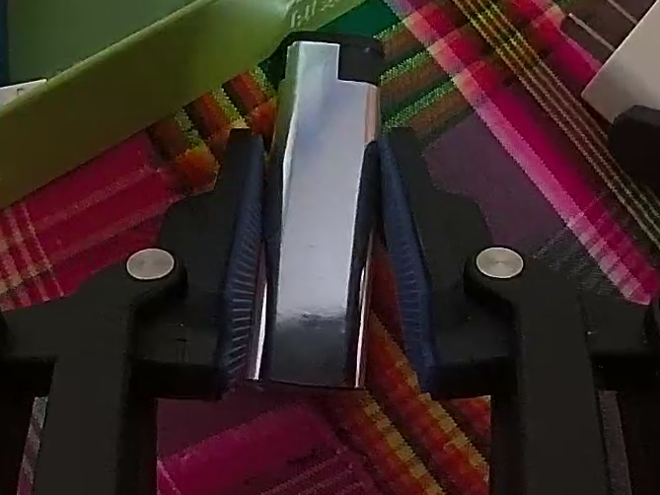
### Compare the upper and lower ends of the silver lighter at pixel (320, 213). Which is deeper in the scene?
the upper end

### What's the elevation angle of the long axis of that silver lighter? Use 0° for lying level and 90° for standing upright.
1°

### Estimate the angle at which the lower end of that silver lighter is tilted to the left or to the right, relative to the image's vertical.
4° to the left

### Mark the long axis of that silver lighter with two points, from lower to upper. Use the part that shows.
(306, 388) and (332, 36)

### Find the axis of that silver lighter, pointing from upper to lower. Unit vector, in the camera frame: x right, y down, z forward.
x=-0.06, y=0.98, z=-0.19

